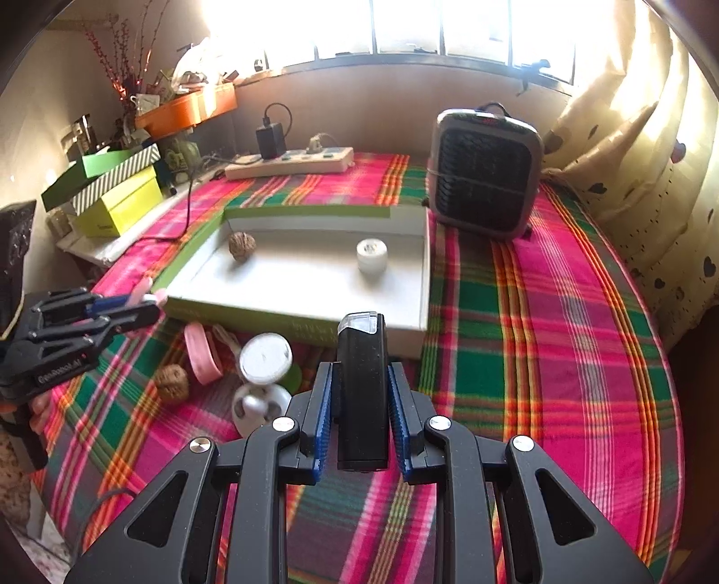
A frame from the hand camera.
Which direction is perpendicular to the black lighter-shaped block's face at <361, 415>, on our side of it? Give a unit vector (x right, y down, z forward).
[-0.10, -0.44, -0.89]

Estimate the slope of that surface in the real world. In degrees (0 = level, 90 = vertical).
19 degrees

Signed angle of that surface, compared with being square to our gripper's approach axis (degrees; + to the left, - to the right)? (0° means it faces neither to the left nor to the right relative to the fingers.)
8

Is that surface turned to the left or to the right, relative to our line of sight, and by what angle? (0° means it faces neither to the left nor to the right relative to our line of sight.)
5 degrees to the left

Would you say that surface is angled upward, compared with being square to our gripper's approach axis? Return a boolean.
true

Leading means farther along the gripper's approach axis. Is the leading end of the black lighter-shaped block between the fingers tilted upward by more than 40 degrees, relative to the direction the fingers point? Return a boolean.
true

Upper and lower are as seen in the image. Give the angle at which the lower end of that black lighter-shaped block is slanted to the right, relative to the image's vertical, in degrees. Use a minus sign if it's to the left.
3

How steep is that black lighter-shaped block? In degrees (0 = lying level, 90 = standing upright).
17 degrees

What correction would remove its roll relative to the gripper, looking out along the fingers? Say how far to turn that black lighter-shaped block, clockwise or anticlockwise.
turn it 4 degrees clockwise

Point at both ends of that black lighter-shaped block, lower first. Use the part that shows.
<368, 471> and <359, 312>

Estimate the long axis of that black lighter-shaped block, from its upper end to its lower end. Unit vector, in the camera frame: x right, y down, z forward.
[0.06, 0.89, -0.46]

